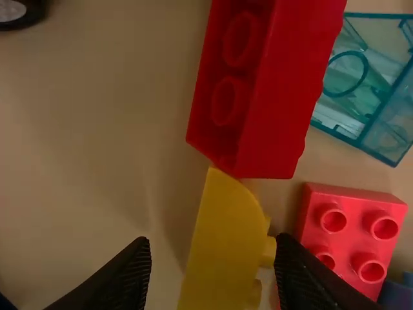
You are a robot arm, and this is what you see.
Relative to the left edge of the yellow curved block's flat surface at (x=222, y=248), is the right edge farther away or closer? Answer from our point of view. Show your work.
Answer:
Normal (right, down, forward): x=-0.28, y=0.21, z=-0.94
Result: Closer.
